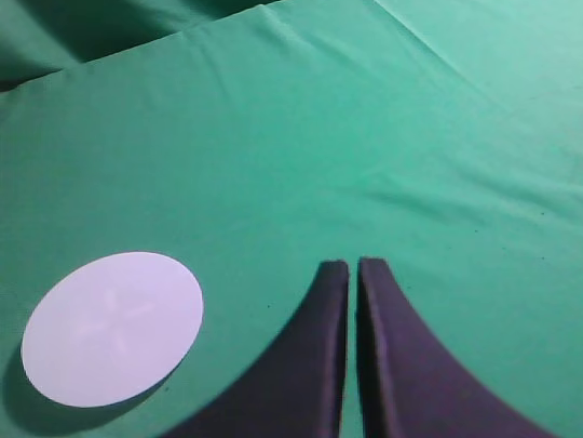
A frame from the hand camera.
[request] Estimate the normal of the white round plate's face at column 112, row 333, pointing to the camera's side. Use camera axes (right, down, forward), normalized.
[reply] (-0.10, -0.66, -0.75)
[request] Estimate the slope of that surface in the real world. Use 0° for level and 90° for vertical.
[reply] 6 deg
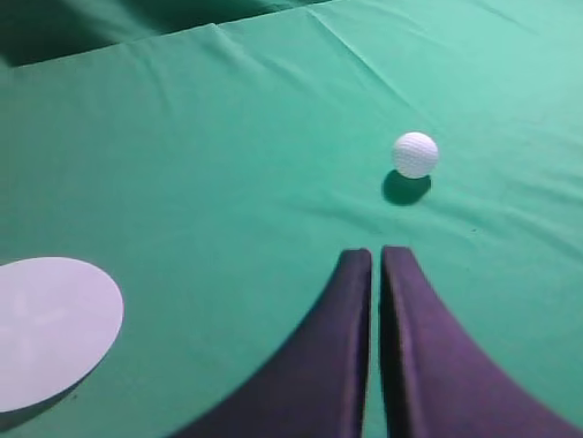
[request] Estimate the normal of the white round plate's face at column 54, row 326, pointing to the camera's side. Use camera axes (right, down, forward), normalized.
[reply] (-0.01, -0.72, -0.69)
